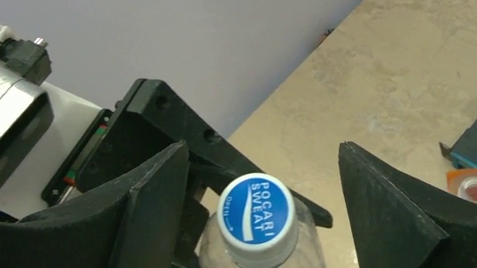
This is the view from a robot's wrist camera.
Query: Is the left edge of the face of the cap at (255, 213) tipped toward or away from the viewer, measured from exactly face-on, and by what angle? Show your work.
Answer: Normal (right, down, forward): x=-0.15, y=-0.43, z=-0.89
Result: 7 degrees away.
